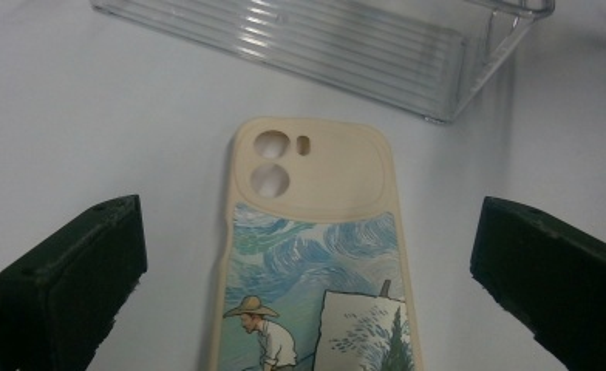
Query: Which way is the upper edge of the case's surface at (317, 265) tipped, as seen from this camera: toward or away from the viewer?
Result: away
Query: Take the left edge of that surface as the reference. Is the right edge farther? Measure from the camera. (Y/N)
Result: Y
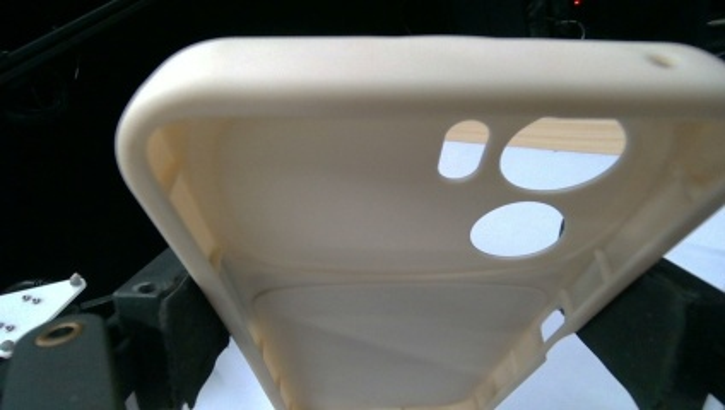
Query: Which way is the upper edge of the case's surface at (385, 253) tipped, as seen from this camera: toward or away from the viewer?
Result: toward
